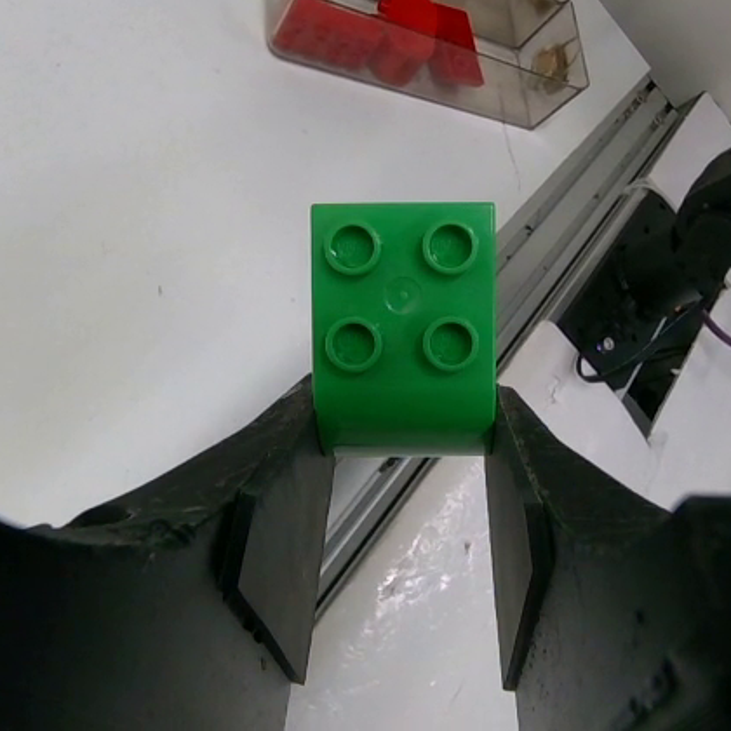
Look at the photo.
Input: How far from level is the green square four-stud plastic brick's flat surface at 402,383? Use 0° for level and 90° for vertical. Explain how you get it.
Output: Normal (right, down, forward): [-0.19, 0.12, -0.98]
Up: [0.45, -0.26, -0.85]
Result: 44°
